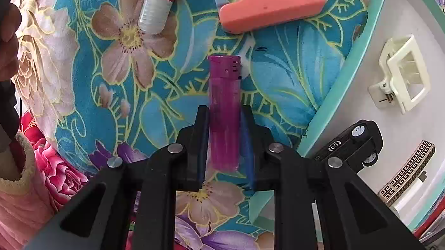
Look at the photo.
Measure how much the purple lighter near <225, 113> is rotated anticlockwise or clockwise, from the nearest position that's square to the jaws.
1 degree anticlockwise
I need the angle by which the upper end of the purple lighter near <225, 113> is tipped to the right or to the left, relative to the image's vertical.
0 degrees
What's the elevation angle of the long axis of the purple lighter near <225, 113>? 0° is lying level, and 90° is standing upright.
0 degrees
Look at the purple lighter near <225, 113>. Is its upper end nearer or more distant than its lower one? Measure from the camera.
nearer
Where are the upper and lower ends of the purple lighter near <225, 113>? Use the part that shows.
<224, 55> and <225, 171>
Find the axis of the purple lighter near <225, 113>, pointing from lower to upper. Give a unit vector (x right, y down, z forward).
[-0.01, -0.94, -0.34]
